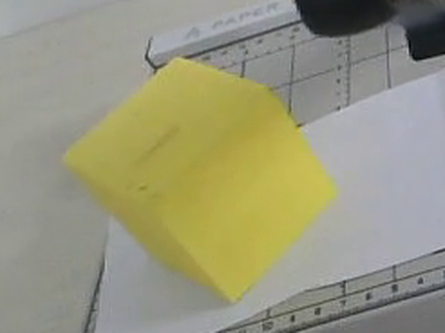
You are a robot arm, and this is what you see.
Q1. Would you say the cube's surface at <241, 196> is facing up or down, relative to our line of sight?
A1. Down.

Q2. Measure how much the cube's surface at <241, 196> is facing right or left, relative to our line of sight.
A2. Right by 35 degrees.

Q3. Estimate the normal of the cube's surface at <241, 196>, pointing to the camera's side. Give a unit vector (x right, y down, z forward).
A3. x=0.53, y=0.27, z=-0.81

